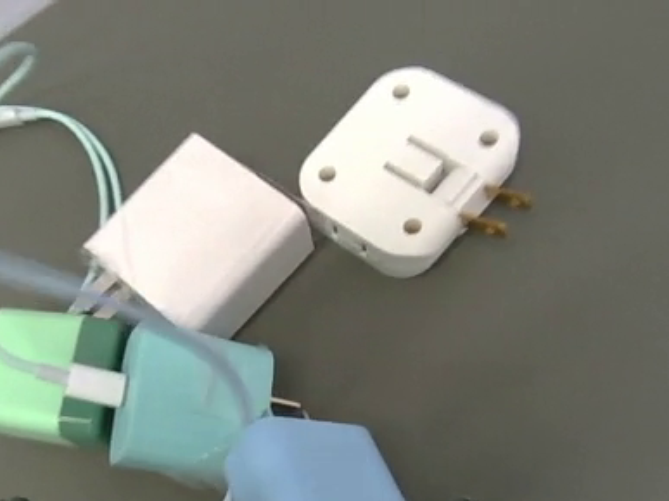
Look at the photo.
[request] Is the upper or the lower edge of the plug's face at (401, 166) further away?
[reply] Upper
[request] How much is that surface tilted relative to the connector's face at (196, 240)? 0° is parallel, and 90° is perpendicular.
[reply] 1°
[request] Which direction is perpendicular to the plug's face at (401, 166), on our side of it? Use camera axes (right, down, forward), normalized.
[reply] [-0.09, -0.49, -0.87]
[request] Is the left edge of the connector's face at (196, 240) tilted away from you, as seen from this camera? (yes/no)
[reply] Yes
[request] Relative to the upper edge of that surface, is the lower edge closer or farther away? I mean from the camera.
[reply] Closer
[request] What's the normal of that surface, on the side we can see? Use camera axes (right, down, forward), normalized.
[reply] [-0.07, -0.49, -0.87]
